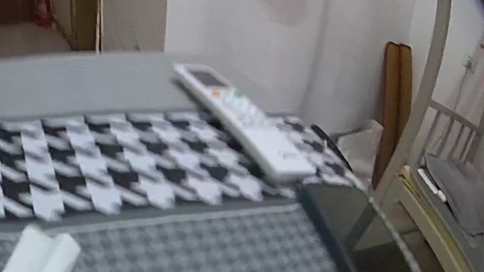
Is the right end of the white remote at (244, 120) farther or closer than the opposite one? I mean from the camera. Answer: Closer
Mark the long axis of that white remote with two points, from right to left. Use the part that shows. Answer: (303, 186) and (178, 61)
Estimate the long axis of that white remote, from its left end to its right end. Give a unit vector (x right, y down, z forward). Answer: (0.53, 0.54, -0.66)
